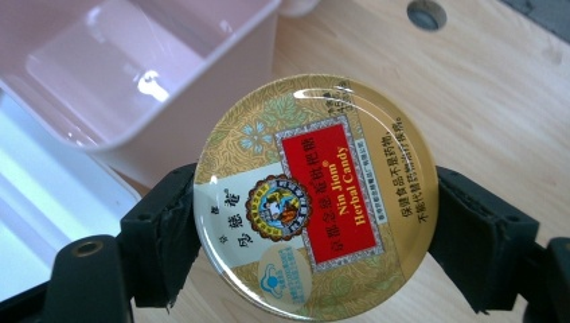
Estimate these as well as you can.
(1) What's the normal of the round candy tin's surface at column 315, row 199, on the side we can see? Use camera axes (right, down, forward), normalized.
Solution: x=0.04, y=-0.07, z=-1.00
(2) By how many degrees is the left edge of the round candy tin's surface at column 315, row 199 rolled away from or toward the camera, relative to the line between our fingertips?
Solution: 2° toward
